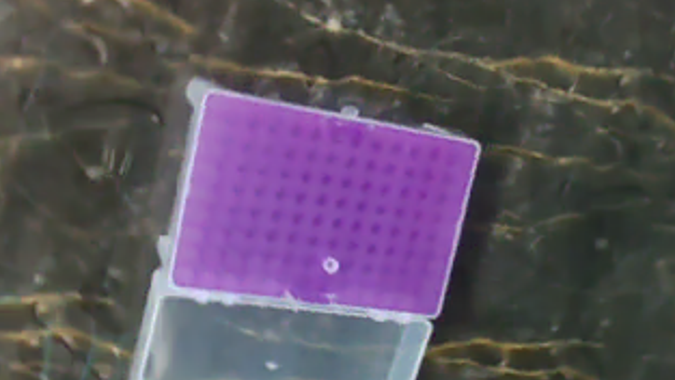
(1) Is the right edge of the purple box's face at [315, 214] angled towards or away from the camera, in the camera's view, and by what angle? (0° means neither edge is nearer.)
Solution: Away by 15 degrees
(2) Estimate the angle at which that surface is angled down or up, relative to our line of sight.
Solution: Down by 14 degrees
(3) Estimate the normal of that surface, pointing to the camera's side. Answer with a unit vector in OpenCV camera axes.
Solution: (0.27, 0.21, -0.94)
